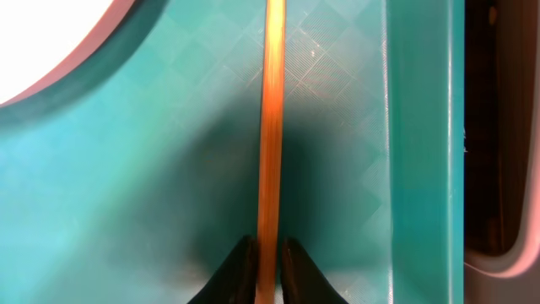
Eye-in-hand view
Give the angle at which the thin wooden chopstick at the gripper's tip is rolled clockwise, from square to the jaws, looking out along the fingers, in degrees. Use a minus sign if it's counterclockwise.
1
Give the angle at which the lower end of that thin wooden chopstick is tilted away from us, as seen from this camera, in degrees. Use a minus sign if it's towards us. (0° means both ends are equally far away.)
4
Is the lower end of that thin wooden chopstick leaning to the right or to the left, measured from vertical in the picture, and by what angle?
2° to the left
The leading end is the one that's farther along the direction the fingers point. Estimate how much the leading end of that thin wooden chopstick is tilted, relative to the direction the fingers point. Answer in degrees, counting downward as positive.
-68
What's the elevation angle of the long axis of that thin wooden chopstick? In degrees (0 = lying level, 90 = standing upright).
2°
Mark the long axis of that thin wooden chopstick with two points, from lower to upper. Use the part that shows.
(266, 303) and (275, 0)
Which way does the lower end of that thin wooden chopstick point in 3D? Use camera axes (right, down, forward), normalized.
[-0.03, 1.00, 0.05]
